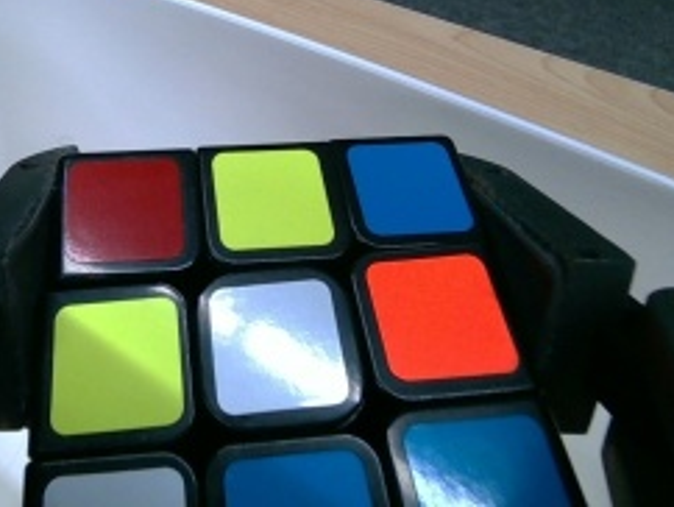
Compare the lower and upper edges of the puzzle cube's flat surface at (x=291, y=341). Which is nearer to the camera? the lower edge
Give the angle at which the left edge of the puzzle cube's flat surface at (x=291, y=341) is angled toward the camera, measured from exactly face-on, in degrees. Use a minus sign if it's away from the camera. 7
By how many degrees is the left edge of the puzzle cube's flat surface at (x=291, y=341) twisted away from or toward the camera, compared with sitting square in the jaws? 1° away from the camera
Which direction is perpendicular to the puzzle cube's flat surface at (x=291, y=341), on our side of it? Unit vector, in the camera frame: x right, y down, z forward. x=0.17, y=-0.48, z=-0.86
